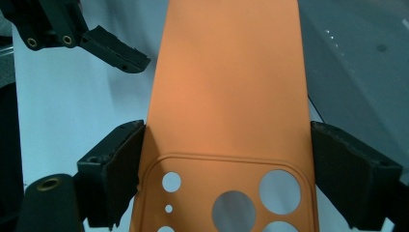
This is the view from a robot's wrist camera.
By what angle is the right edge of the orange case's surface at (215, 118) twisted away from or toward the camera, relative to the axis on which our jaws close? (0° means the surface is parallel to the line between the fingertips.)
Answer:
toward by 2 degrees
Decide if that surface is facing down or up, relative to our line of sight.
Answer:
up
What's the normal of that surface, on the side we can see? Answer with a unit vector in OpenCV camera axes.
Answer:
[-0.02, -0.36, -0.93]
